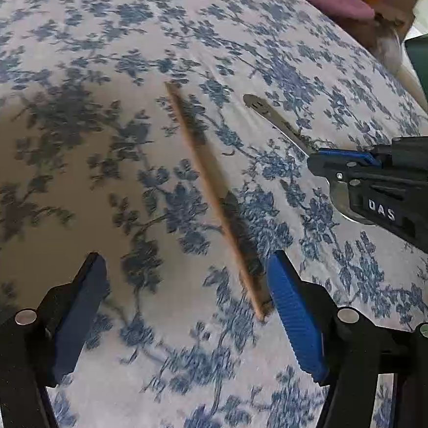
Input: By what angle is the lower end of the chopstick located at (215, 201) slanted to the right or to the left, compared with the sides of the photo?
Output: to the right by 22 degrees
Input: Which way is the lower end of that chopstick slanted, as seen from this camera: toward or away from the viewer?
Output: toward the viewer
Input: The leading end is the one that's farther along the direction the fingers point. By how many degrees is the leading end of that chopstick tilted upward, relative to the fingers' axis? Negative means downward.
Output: 43
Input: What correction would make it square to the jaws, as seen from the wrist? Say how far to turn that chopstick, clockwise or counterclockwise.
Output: turn it clockwise by 25 degrees
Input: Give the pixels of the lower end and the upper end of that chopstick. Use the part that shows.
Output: (262, 320) and (166, 82)
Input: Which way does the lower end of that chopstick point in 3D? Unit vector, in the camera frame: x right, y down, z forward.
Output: [0.34, 0.86, -0.38]
